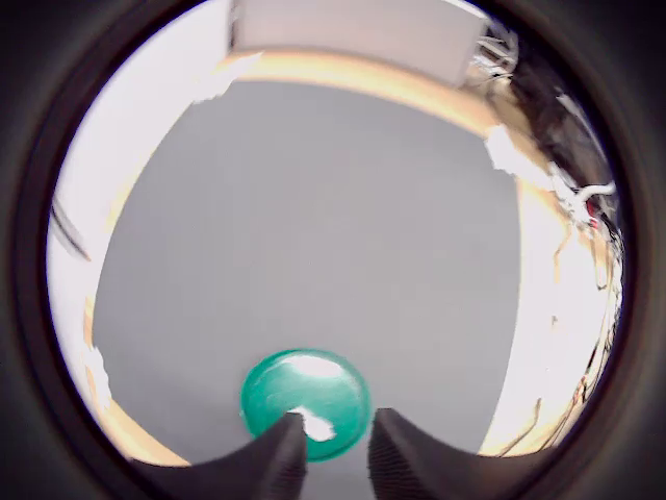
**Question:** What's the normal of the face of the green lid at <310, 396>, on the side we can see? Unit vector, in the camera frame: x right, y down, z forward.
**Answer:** (0.06, -0.36, -0.93)

